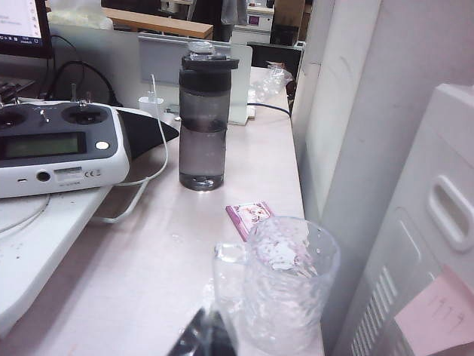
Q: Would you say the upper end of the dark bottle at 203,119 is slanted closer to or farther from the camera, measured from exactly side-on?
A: closer
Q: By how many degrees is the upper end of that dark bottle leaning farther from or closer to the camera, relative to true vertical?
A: 0 degrees
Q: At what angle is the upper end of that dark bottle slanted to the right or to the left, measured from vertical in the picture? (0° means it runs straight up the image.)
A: right by 3 degrees
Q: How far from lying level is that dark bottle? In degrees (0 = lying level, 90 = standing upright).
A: 89 degrees
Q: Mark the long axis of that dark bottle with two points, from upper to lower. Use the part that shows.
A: 206,41 and 200,190
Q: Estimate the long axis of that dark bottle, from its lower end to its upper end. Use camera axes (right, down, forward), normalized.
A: (0.09, -0.87, -0.49)
